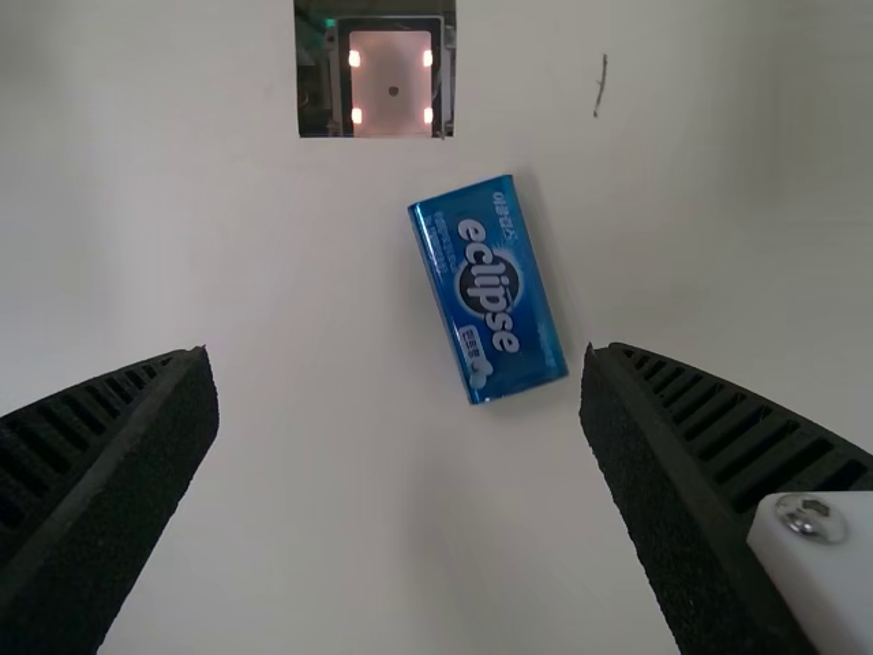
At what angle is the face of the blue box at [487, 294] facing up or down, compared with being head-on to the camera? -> 4 deg down
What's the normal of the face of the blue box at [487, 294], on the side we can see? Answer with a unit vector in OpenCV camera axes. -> [-0.01, 0.13, -0.99]
